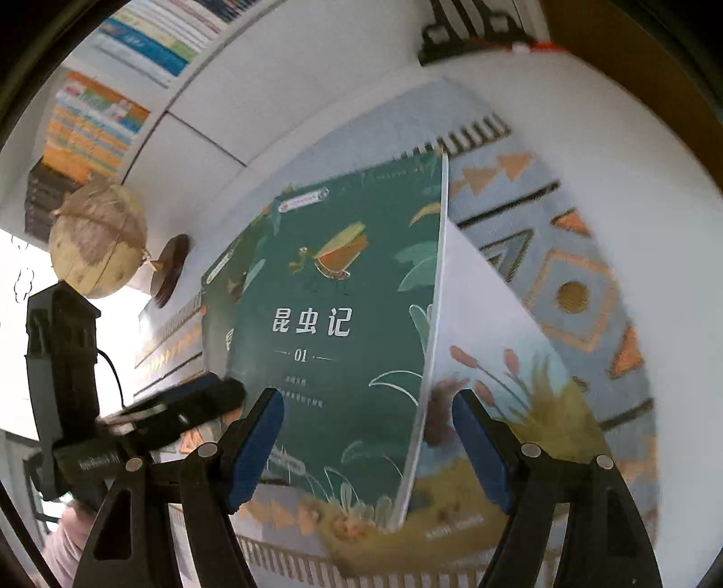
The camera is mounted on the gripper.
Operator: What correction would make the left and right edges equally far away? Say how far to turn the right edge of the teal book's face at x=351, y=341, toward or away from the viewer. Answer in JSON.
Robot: {"turn": "away", "degrees": 34}
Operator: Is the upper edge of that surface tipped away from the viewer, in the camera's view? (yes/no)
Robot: yes
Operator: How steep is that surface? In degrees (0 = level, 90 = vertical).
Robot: 2 degrees
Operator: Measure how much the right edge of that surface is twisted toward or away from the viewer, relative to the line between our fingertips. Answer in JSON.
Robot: {"direction": "toward", "degrees": 31}
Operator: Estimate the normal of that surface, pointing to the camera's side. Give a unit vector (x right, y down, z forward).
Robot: (-0.52, -0.36, -0.77)
